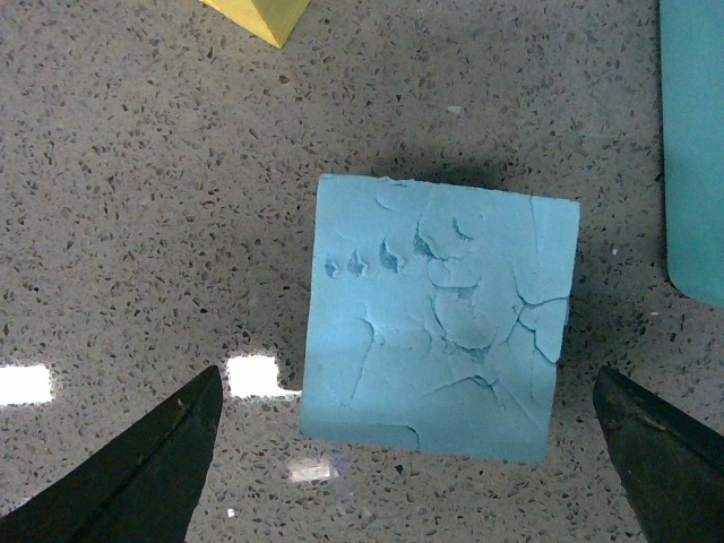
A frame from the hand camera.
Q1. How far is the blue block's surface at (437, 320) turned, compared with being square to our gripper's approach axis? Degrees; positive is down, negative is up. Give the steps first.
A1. Normal (right, down, forward): x=-0.07, y=0.05, z=-1.00
Fingers: x=0.01, y=-0.49, z=0.87
Result: -27

